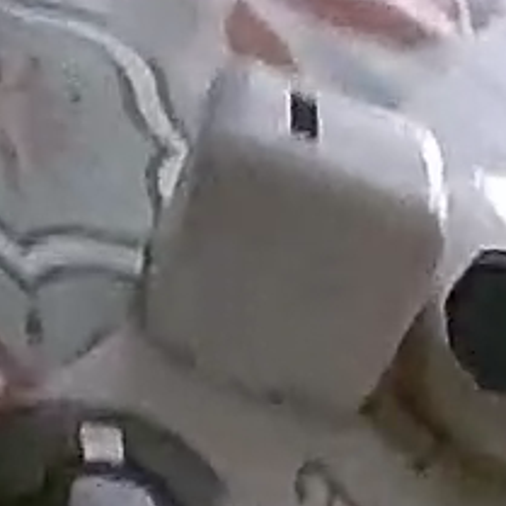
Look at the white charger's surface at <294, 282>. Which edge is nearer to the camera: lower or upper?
Upper.
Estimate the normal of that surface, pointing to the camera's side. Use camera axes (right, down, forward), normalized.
[0.00, 0.61, -0.79]
